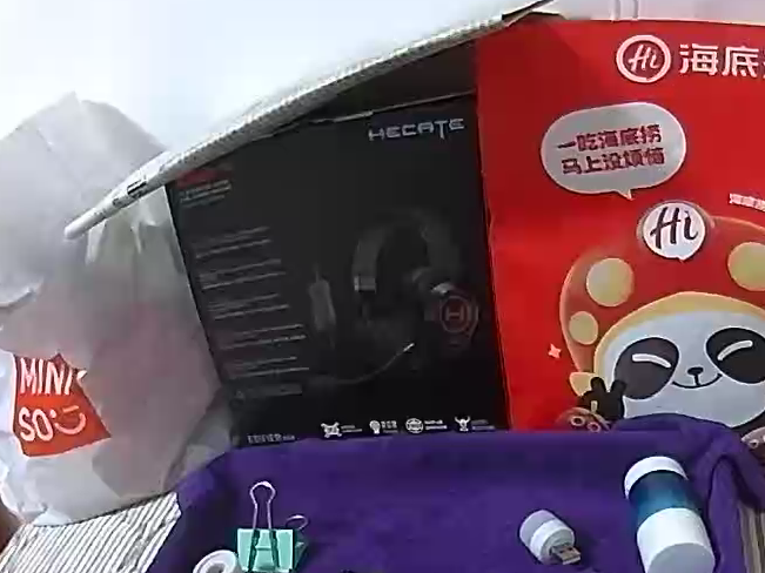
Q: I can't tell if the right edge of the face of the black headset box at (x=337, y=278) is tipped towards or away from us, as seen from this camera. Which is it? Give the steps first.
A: Normal (right, down, forward): (-0.30, 0.36, -0.88)
Result: towards
